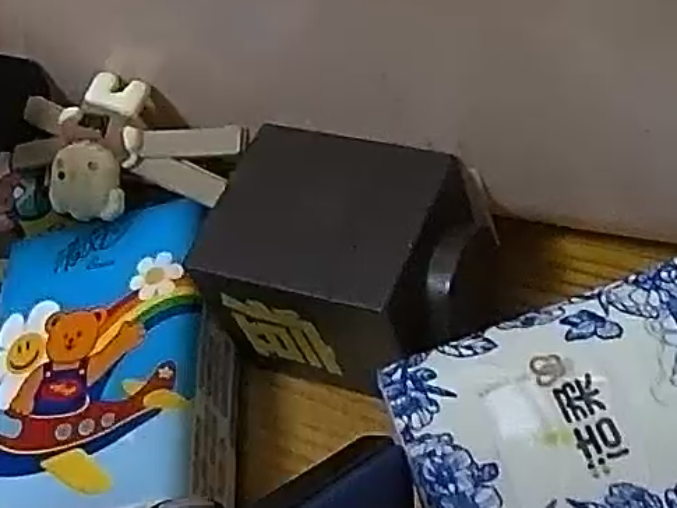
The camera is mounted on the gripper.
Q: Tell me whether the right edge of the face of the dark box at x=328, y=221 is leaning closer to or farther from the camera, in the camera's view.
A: closer to the camera
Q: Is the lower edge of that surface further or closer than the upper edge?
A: closer
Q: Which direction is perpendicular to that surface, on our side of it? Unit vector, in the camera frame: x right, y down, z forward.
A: x=-0.31, y=-0.53, z=-0.79
